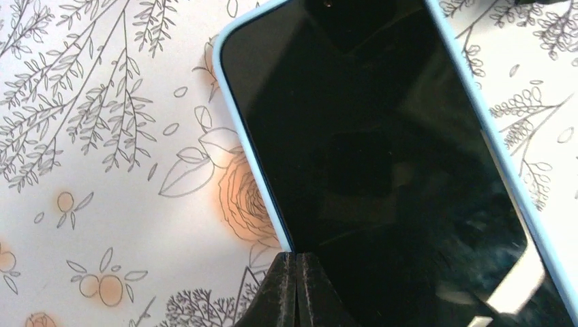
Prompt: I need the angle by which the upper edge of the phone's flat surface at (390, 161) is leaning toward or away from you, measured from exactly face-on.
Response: 3° away

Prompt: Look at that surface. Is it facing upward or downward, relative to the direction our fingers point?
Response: Up

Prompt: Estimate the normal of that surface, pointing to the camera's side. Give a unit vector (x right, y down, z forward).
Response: (-0.18, -0.04, -0.98)

